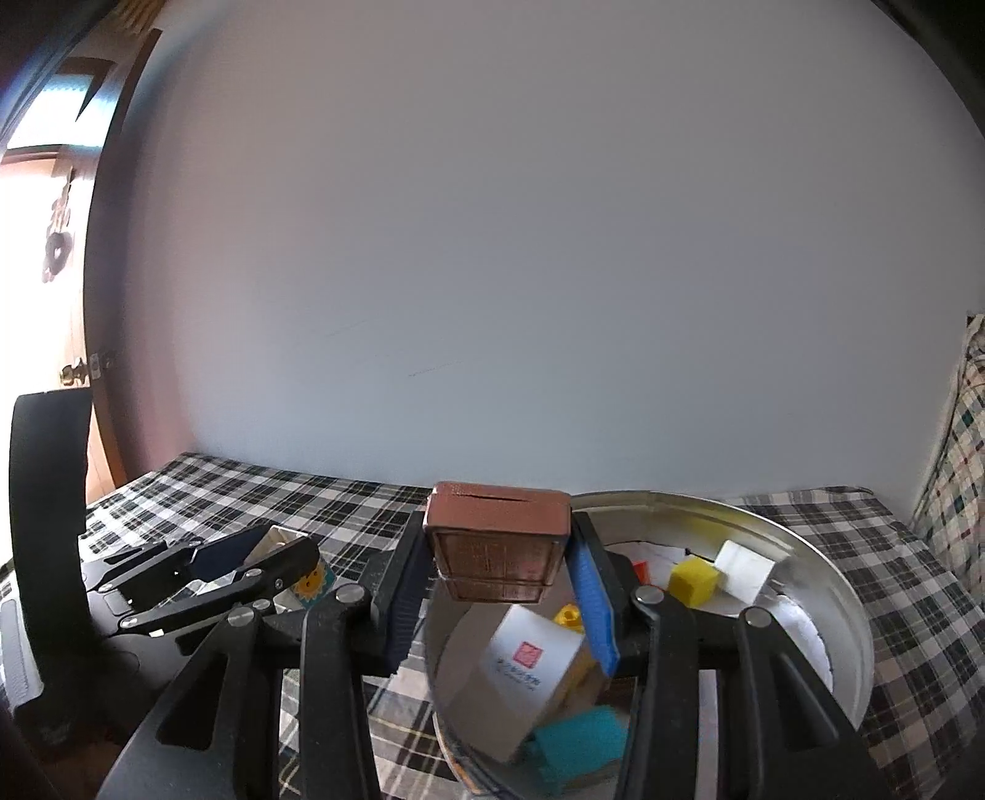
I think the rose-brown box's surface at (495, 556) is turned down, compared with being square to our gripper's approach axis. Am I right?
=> yes
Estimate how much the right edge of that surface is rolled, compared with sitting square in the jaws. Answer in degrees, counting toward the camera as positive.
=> 3
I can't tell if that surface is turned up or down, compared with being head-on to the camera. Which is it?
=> down
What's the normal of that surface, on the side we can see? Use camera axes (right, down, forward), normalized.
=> [-0.06, 0.59, -0.81]
